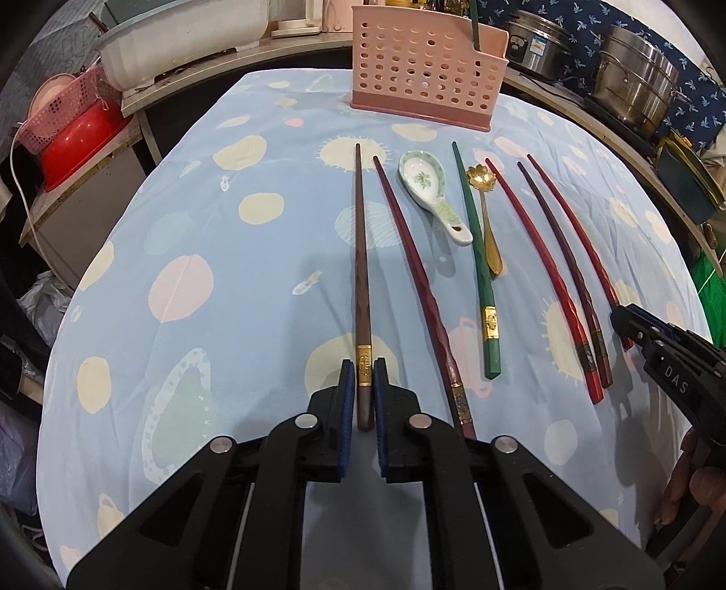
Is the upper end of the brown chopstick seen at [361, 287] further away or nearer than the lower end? Further away.
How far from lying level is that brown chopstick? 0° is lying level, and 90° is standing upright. 1°.
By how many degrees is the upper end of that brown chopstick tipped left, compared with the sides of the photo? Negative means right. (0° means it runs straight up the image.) 2
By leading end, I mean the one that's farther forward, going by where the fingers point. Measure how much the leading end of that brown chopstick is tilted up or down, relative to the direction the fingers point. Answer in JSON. {"direction": "up", "degrees": 41}
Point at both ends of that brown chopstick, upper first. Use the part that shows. [357, 143] and [366, 432]
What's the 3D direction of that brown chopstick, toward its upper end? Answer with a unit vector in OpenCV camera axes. x=-0.03, y=-0.84, z=0.55
